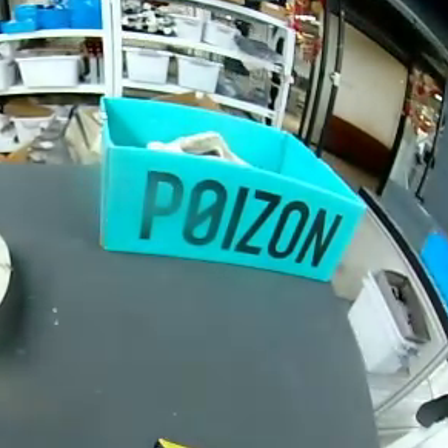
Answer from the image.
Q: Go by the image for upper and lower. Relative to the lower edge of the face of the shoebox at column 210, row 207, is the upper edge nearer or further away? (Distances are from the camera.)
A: Nearer.
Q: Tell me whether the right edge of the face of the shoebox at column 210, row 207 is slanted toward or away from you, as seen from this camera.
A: Away.
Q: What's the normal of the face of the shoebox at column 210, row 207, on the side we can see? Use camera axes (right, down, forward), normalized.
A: x=0.24, y=0.55, z=-0.80
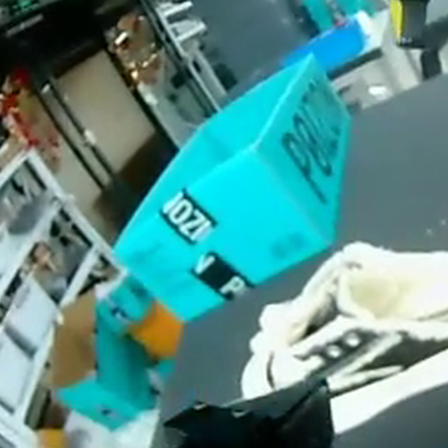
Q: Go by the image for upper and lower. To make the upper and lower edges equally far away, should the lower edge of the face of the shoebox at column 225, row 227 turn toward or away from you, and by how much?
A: Turn it toward me by 38°.
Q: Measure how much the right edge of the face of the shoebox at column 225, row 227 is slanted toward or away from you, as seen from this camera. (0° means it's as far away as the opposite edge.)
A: Toward by 19°.
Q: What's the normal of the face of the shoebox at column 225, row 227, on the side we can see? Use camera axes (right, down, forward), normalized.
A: x=-0.26, y=0.58, z=-0.77
